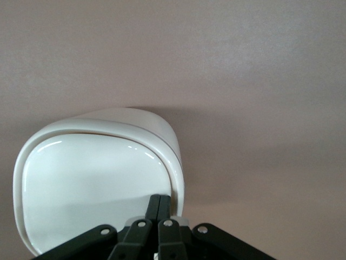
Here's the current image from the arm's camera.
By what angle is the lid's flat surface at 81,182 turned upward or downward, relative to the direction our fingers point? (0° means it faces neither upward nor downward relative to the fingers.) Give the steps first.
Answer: Normal (right, down, forward): [0.00, 0.22, -0.98]
Fingers: [0.02, -0.13, 0.99]
Result: 5 deg down
